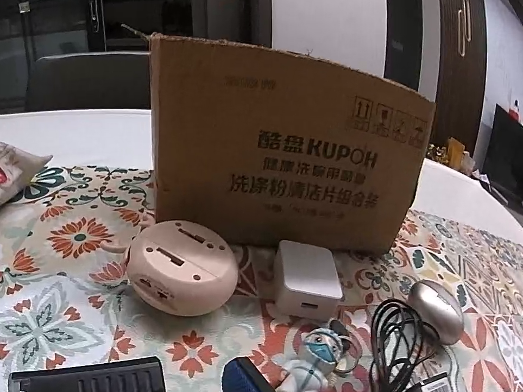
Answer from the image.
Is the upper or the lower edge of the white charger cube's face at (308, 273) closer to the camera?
lower
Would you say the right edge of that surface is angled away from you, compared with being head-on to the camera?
yes
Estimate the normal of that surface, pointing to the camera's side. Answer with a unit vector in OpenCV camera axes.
x=0.20, y=-0.87, z=-0.45
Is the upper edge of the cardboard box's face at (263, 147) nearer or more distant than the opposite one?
nearer
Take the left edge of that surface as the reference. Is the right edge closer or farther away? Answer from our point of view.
farther away
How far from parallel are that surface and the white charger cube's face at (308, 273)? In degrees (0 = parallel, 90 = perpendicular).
90 degrees
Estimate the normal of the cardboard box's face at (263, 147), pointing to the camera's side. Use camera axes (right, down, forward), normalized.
x=0.25, y=0.49, z=-0.84
